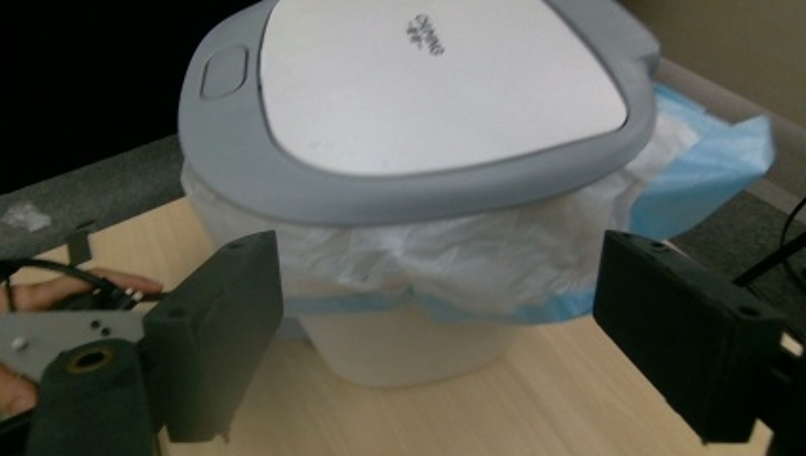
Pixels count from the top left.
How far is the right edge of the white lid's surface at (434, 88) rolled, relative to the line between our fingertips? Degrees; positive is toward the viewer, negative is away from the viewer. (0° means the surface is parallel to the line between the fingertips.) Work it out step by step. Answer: Normal (right, down, forward): (-0.02, -0.58, -0.82)
Line between the fingertips: (1.00, 0.01, 0.01)
Result: 2
